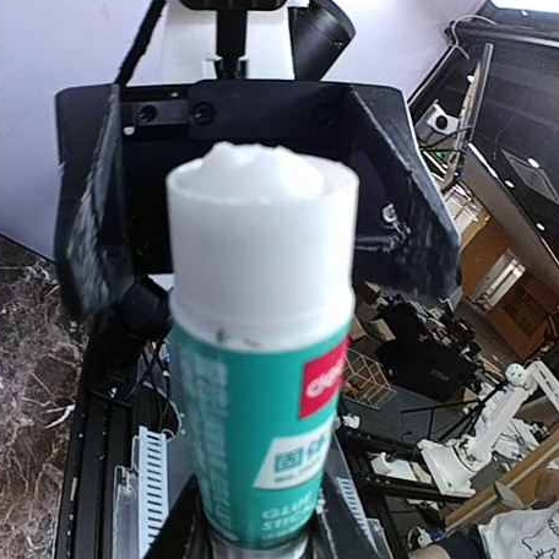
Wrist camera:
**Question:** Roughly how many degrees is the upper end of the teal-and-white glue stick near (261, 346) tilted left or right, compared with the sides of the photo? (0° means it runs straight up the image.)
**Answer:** left by 1°

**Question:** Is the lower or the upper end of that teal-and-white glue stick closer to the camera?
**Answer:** the upper end

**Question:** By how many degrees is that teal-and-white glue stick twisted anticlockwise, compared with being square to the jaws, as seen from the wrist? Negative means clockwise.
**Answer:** 0

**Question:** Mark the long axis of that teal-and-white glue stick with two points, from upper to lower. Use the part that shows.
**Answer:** (257, 143) and (263, 548)

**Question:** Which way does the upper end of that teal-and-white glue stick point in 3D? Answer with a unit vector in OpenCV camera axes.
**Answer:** x=0.00, y=-0.91, z=-0.42

